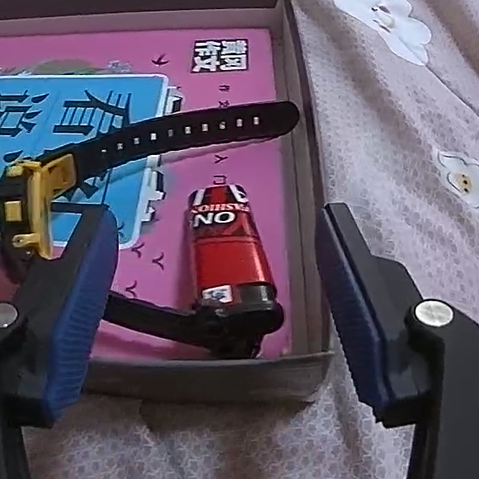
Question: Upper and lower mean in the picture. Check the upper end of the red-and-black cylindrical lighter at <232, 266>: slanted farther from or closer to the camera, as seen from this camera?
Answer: Farther.

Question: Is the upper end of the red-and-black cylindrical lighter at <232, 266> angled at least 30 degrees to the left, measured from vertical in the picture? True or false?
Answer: False.

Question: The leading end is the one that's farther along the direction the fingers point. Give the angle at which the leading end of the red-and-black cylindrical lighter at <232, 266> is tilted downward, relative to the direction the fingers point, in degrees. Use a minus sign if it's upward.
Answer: -1

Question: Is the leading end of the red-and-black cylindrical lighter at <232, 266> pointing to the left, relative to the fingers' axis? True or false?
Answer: True.

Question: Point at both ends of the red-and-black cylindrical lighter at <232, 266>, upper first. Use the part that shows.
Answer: <209, 186> and <257, 345>

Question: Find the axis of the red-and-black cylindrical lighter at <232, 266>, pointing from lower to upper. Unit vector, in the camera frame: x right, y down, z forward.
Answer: (-0.19, -0.55, 0.82)

